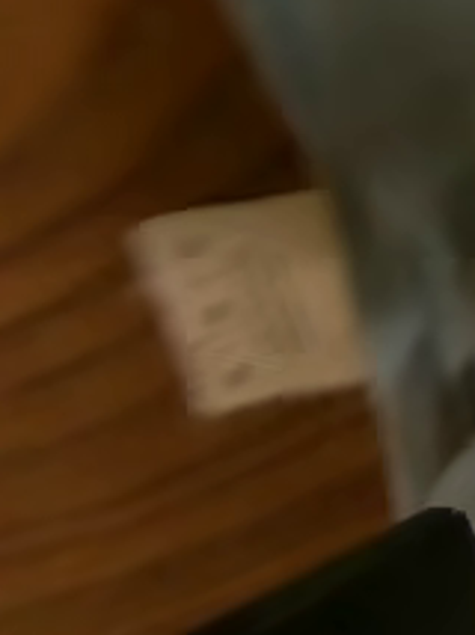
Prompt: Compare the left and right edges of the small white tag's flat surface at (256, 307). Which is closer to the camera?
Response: Right.

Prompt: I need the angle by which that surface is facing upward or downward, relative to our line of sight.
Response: 23° down.

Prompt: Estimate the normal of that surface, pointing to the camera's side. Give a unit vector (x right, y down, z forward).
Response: (-0.46, 0.36, -0.81)

